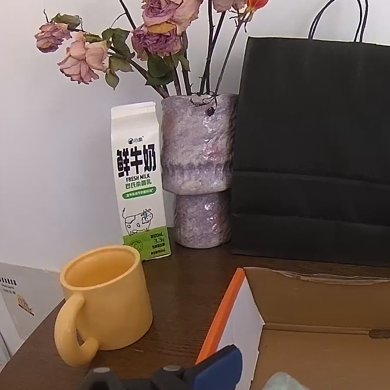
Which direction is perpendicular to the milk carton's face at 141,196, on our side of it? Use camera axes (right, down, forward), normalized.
[0.27, 0.21, -0.94]

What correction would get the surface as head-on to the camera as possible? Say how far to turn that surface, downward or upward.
Turn it up by 12°.

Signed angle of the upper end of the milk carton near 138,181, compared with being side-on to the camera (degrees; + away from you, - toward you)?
-9

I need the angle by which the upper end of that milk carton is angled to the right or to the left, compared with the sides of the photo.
Left by 4°.

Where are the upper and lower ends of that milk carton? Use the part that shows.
136,103 and 148,260

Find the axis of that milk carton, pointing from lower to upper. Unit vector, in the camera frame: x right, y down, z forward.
[-0.07, -0.97, -0.22]

